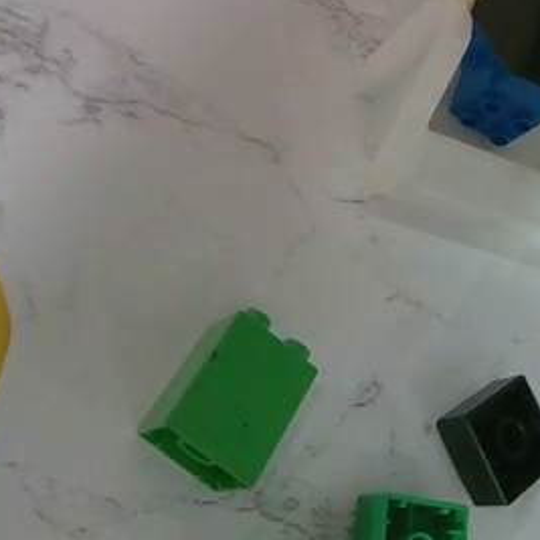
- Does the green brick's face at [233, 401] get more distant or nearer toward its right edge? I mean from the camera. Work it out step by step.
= Normal (right, down, forward): [0.37, -0.23, -0.90]
Result: More distant
